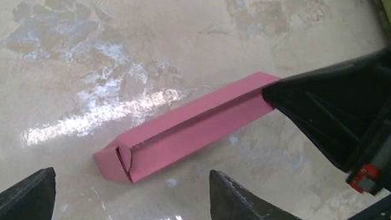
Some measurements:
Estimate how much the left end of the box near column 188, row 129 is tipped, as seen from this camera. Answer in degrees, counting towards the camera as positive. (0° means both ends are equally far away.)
27
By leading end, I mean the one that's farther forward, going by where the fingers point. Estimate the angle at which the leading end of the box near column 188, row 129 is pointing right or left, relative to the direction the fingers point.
Right by 59°
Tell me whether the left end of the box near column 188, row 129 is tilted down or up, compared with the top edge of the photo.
Down
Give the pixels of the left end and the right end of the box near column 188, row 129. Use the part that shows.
column 100, row 173 and column 281, row 82
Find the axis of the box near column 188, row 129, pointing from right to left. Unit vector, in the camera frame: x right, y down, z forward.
[-0.80, 0.39, -0.46]
